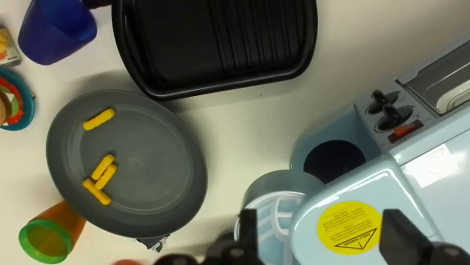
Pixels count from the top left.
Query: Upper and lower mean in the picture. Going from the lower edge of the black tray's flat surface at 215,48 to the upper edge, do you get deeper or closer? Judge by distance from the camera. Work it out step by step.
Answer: Normal (right, down, forward): x=-0.12, y=0.39, z=-0.91
Result: Closer.
